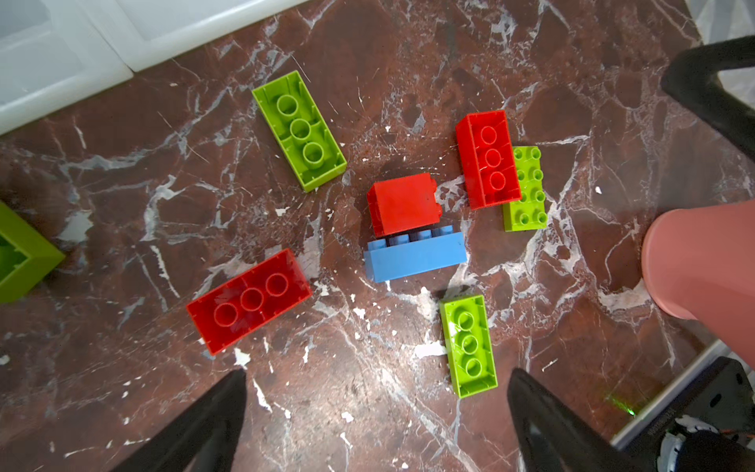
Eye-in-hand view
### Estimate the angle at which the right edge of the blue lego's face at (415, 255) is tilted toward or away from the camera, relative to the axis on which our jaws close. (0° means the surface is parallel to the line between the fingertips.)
11 degrees away from the camera

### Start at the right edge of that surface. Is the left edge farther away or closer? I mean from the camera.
Closer

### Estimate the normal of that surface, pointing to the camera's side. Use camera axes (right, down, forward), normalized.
[0.20, -0.05, -0.98]

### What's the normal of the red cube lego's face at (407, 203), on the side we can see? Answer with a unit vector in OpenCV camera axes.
[0.21, -0.06, -0.98]

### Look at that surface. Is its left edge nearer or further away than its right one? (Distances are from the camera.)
Nearer

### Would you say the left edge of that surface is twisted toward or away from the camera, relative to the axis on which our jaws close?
Toward the camera

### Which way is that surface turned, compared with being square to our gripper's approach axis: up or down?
Up

